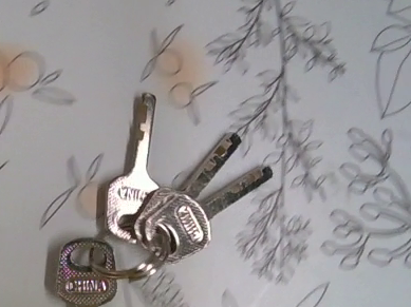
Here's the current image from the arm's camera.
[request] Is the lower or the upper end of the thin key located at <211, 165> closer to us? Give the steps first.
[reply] Ends: lower <186, 194>; upper <237, 134>
Axis, upper to lower (right, down, forward): (-0.59, 0.70, -0.39)
Result: the lower end
